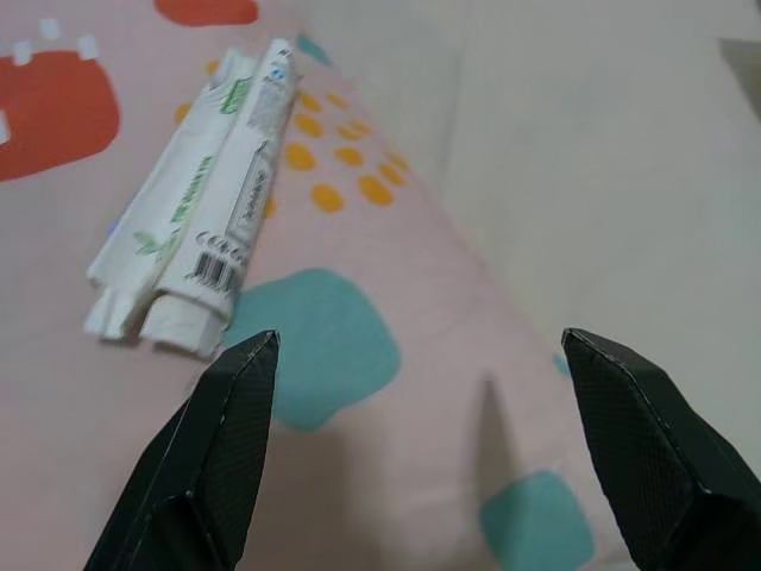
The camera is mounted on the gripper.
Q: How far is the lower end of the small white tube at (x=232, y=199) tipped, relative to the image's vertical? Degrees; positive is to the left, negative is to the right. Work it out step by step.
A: Ends: lower (x=178, y=351); upper (x=288, y=42)
Result: 20
